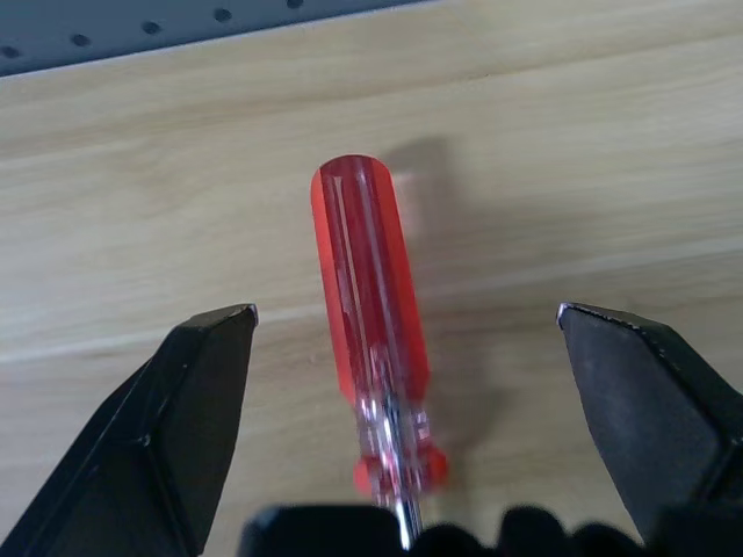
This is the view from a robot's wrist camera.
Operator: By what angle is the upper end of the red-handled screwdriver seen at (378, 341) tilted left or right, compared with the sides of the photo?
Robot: 11° left.
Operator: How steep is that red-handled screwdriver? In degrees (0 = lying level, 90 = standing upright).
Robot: 2°.
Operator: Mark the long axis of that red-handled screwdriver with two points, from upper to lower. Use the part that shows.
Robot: (343, 155) and (417, 545)
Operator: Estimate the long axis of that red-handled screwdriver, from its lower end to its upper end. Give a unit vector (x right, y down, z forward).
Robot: x=-0.18, y=-0.95, z=0.24
